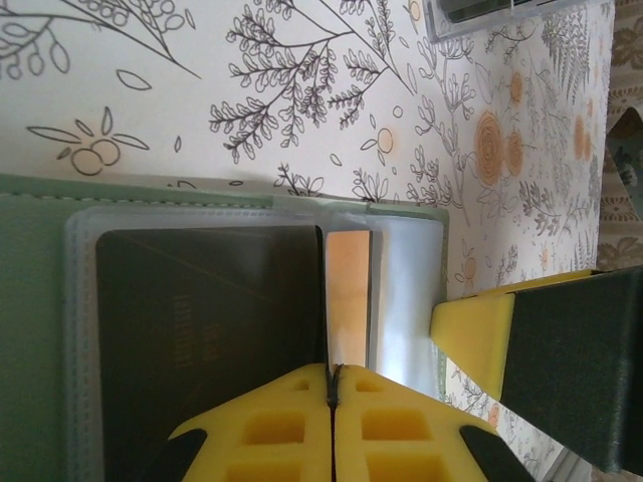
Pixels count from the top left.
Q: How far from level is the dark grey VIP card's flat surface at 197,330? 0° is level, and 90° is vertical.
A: 3 deg
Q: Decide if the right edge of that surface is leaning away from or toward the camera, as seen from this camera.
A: away
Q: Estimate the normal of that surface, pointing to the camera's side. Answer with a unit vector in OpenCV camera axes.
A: x=0.74, y=0.03, z=-0.67
